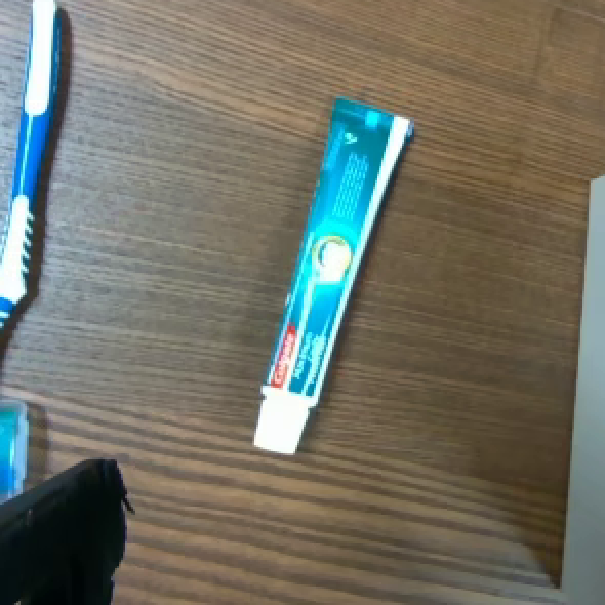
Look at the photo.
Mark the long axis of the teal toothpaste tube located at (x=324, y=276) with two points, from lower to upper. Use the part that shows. (x=273, y=451) and (x=374, y=108)
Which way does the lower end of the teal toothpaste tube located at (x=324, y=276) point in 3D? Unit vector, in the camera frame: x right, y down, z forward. [-0.27, 0.95, -0.15]
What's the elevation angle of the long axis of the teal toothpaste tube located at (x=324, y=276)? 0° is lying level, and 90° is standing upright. 5 degrees
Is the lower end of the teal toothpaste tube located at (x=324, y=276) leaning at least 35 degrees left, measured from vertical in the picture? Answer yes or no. no
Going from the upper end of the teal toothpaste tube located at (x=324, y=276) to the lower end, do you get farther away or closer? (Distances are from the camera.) closer
